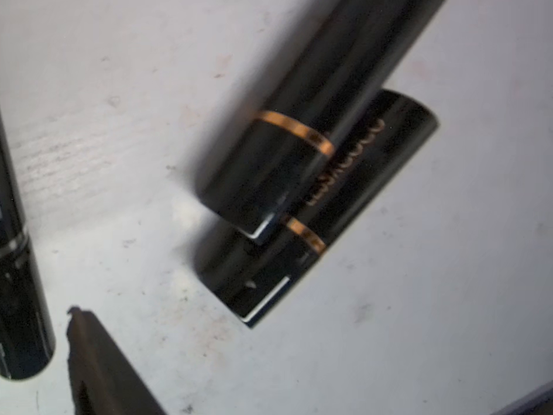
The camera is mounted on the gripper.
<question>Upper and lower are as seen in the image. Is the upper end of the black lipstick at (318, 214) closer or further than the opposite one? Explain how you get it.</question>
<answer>Ends: upper (423, 104); lower (230, 308)
Axis, lower to upper (right, down, forward): [0.63, -0.76, 0.17]
Result: Further.</answer>
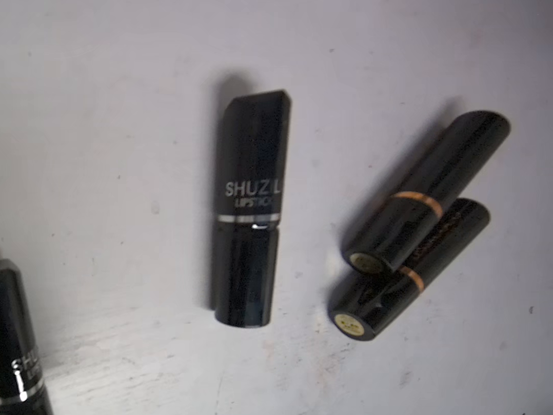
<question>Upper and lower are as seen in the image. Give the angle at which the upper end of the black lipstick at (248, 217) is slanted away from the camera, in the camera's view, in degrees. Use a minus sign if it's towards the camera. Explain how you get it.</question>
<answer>Ends: upper (257, 93); lower (240, 327)
Axis, lower to upper (right, down, forward): [0.02, -0.99, -0.10]
Result: -7</answer>
